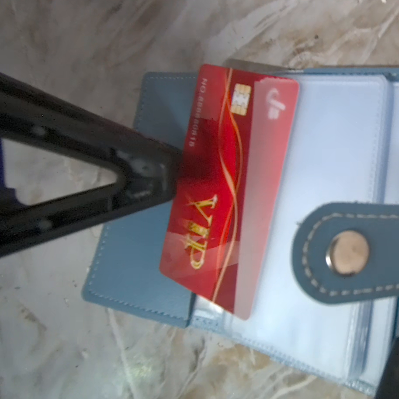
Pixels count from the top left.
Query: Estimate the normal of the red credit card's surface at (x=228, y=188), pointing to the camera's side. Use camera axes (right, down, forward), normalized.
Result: x=-0.82, y=-0.02, z=-0.58
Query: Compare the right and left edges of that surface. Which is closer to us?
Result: right
